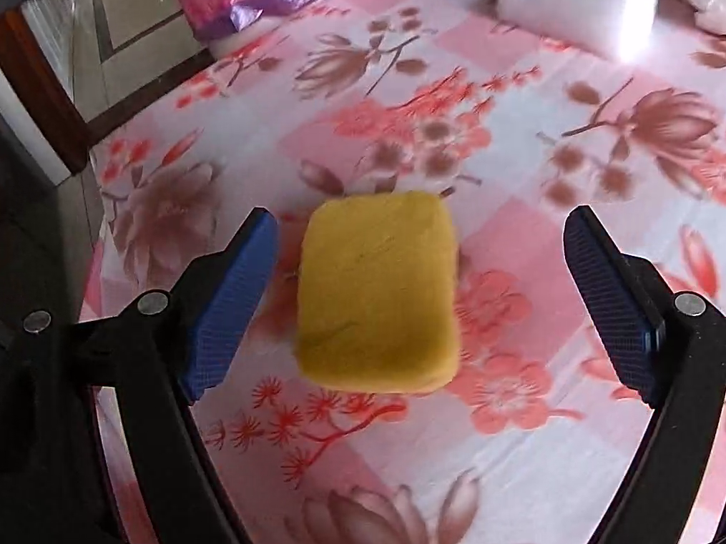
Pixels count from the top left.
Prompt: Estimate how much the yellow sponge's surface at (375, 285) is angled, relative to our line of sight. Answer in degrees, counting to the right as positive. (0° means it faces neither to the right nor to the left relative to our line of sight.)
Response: -17

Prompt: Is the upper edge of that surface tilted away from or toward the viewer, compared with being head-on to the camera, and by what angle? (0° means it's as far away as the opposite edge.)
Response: away from the viewer by 24 deg

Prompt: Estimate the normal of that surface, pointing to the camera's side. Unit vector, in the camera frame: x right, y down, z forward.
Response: x=-0.29, y=-0.43, z=-0.86

